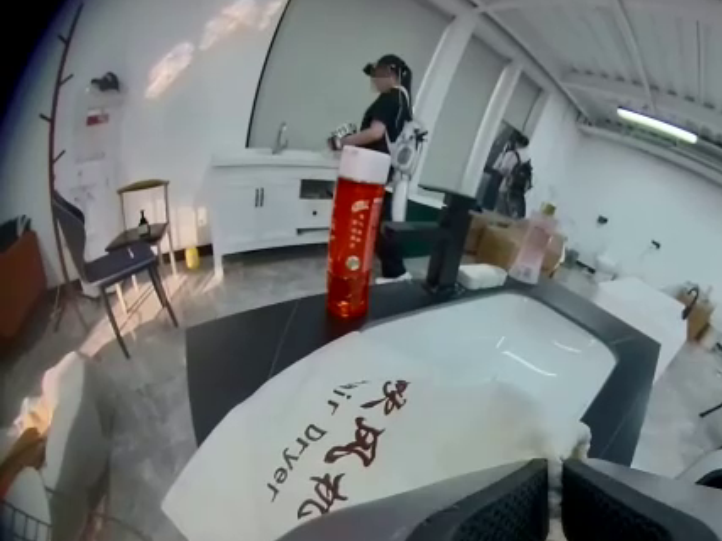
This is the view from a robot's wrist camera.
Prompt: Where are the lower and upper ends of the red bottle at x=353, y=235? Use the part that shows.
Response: x=348, y=318 and x=369, y=150

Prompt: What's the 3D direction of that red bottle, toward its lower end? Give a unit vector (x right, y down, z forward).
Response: x=-0.09, y=0.91, z=0.41

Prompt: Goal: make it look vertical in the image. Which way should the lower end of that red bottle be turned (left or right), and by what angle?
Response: turn it right by 7°

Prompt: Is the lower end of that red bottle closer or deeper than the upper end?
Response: deeper

